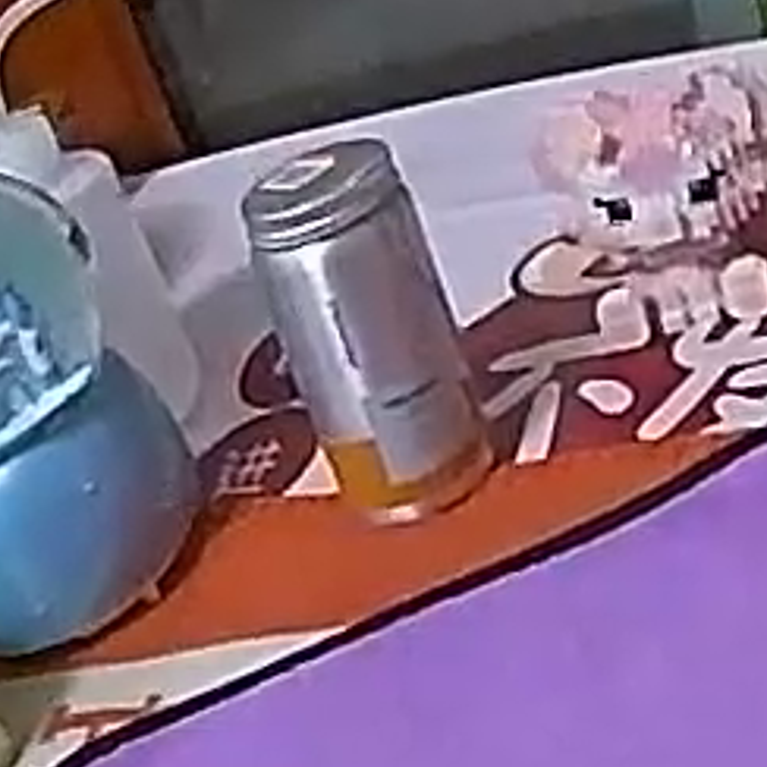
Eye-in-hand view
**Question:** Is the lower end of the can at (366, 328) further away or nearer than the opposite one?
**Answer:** further away

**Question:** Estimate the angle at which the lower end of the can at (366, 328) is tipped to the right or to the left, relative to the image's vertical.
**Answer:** 18° to the right

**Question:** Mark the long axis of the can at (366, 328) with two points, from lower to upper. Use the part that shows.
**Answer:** (427, 509) and (311, 147)

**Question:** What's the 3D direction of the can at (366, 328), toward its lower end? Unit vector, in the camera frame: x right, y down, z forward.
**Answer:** [0.32, 0.87, 0.38]

